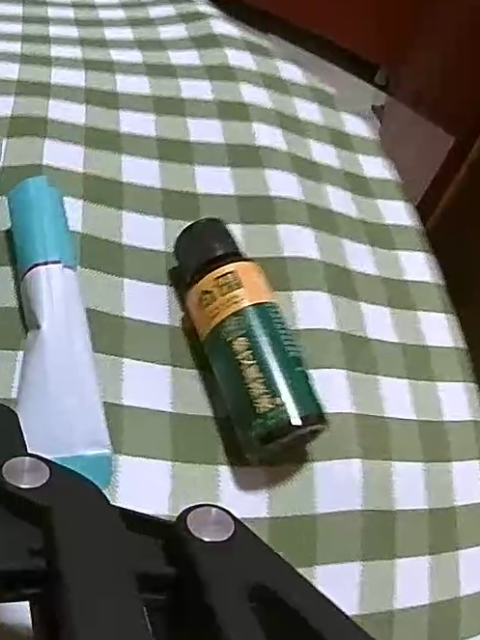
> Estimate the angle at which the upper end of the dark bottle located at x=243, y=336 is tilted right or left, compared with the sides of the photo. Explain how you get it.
Ends: upper x=190, y=224; lower x=289, y=450
Result: 24° left
